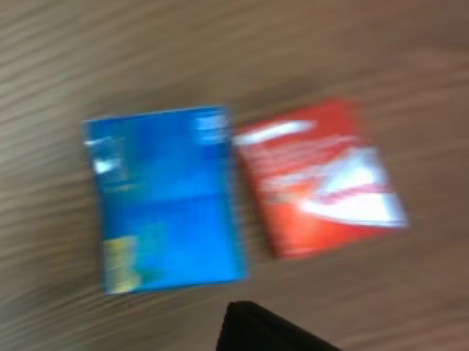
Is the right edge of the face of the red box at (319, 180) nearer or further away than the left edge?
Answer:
Further away.
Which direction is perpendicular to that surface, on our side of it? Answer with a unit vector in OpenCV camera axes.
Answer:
(0.33, 0.00, -0.94)
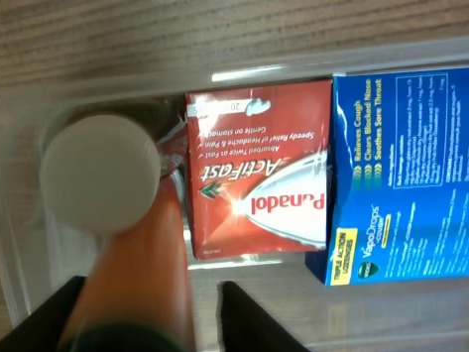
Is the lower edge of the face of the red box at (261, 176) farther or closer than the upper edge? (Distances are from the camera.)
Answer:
Farther.
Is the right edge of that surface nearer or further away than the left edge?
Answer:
Further away.
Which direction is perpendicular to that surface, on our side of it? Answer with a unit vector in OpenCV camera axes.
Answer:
(0.26, 0.23, -0.94)
